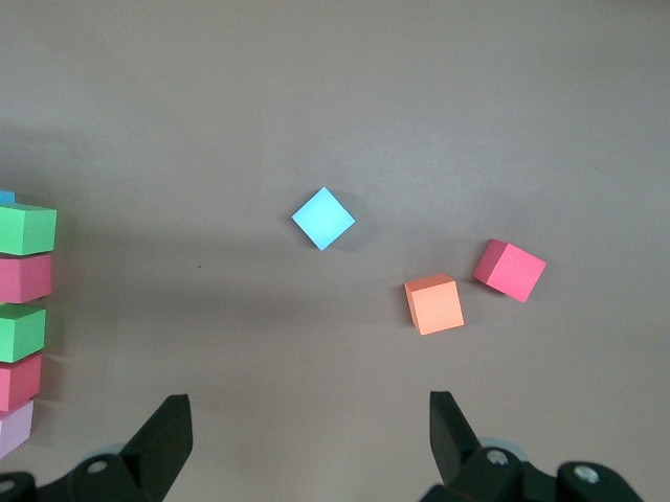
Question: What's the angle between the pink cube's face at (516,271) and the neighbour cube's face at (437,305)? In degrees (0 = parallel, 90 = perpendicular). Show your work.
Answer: Normal (right, down, forward): (-0.02, 0.11, -0.99)
Other normal: (-0.01, 0.15, -0.99)
Result: 3 degrees

